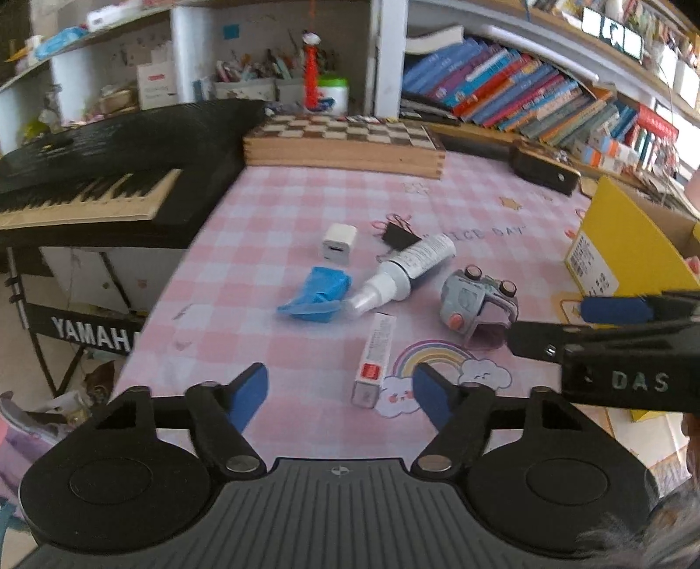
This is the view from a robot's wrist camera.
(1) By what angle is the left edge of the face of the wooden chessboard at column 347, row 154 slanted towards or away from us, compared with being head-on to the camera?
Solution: 2° away from us.
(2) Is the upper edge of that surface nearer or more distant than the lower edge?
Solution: Nearer.
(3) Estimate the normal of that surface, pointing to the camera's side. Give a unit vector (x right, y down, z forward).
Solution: (-0.04, 0.58, -0.81)
